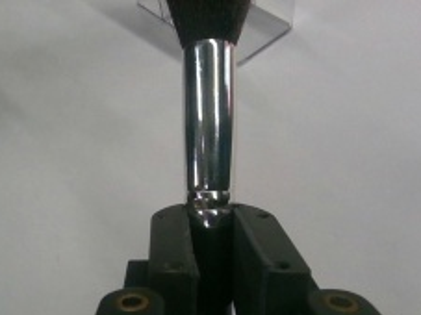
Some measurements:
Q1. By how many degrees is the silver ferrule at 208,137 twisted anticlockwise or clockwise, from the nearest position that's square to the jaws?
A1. anticlockwise by 1 degree

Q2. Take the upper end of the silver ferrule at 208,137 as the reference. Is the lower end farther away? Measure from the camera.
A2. no

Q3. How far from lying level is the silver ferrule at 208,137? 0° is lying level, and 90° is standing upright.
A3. 33 degrees

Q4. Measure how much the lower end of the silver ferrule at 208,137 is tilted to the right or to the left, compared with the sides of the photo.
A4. 0 degrees

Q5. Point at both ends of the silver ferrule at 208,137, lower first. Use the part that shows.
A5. 209,226 and 208,40

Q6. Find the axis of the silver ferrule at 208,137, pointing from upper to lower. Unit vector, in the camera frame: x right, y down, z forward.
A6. x=0.01, y=1.00, z=-0.09

